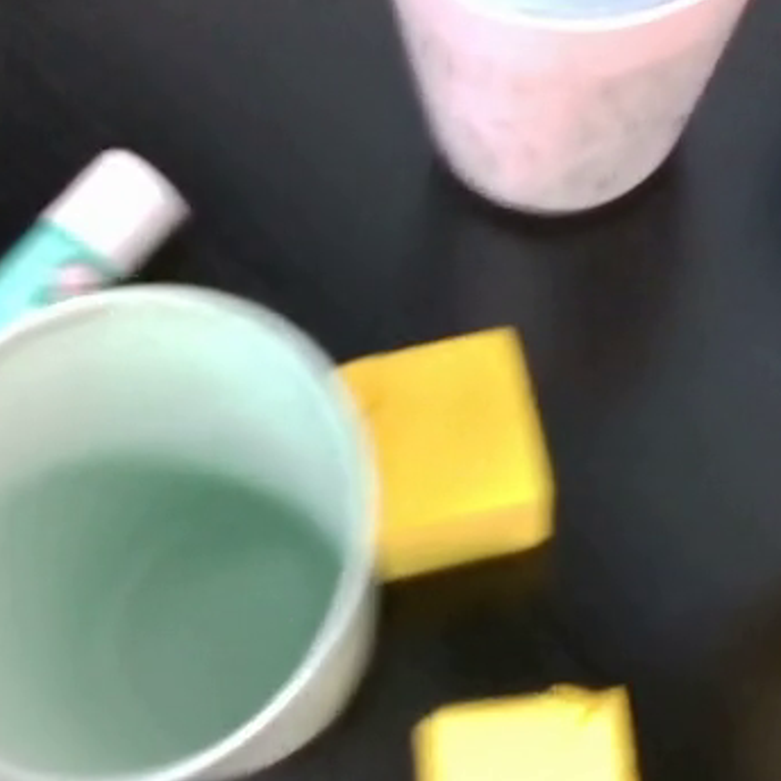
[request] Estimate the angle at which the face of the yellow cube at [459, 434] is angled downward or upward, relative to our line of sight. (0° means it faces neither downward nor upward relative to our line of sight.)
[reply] Up by 24°
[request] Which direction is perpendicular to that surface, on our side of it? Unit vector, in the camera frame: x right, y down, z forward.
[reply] x=-0.15, y=-0.43, z=-0.89
